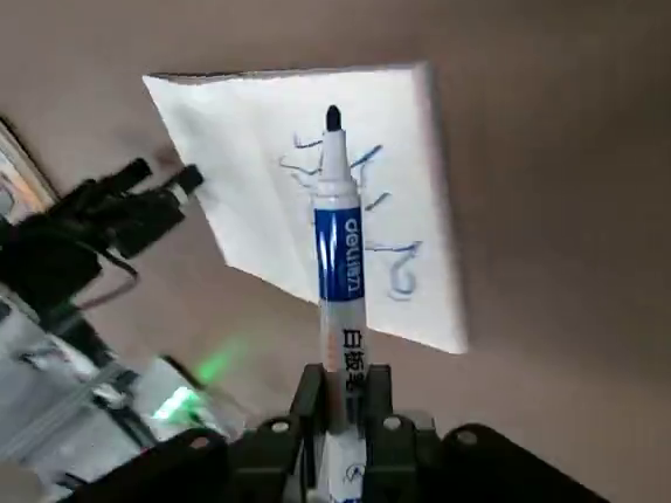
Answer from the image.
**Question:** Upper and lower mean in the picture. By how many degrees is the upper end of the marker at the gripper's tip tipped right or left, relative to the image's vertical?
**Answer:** 2° left

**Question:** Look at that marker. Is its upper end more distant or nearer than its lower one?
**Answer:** Nearer

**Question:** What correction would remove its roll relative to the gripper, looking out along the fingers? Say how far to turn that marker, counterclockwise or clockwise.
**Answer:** Turn it 1° clockwise

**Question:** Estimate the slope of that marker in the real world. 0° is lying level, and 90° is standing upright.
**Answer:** 27°

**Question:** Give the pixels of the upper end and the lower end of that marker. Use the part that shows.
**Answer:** (x=333, y=105) and (x=349, y=500)

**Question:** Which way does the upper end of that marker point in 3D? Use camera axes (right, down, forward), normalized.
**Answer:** (-0.04, -0.99, -0.13)

